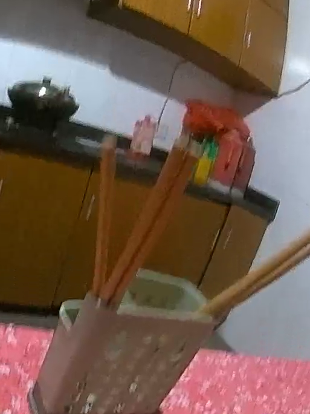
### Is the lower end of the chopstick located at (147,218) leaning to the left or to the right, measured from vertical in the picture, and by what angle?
27 degrees left

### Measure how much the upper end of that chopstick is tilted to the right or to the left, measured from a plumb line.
6 degrees right

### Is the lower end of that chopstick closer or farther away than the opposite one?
Farther away

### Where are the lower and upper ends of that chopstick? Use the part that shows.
(103,300) and (185,136)

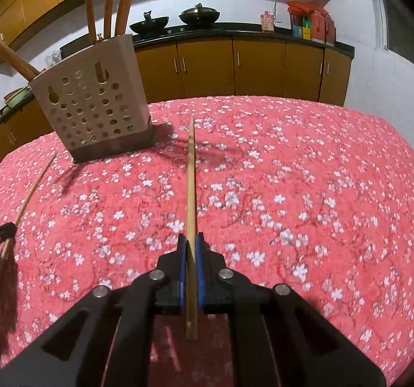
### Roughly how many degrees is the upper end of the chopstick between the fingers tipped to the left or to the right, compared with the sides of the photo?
0 degrees

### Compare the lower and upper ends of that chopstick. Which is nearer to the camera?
Lower

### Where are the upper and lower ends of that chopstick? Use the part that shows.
(191,116) and (192,340)

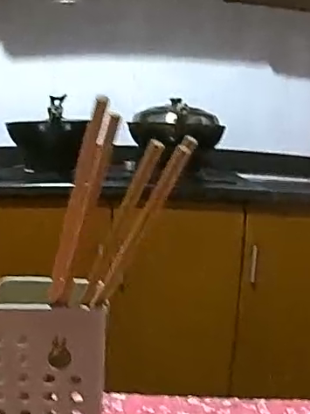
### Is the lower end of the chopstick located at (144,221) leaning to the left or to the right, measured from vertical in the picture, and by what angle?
29 degrees left

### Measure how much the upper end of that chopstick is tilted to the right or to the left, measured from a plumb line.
25 degrees right

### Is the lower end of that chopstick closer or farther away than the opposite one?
Farther away

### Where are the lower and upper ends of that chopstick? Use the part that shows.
(97,306) and (191,137)

